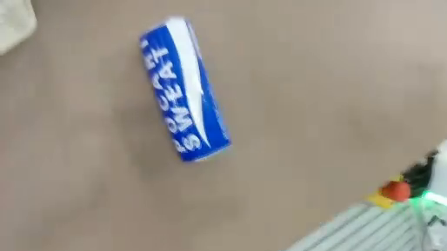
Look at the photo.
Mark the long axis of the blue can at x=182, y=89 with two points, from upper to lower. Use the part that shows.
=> x=160, y=21 and x=205, y=157
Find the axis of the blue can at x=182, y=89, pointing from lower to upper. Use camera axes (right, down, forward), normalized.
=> x=-0.32, y=-0.95, z=-0.06
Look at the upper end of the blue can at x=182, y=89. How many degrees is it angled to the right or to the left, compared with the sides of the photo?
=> left by 18°
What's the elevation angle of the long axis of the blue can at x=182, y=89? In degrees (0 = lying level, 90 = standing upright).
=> 2°
